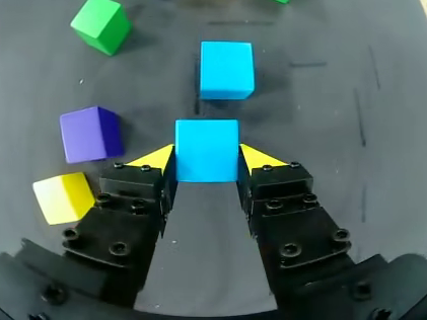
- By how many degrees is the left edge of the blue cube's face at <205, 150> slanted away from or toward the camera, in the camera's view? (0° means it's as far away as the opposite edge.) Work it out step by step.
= Normal (right, down, forward): (0.03, 0.02, -1.00)
Result: 0 deg
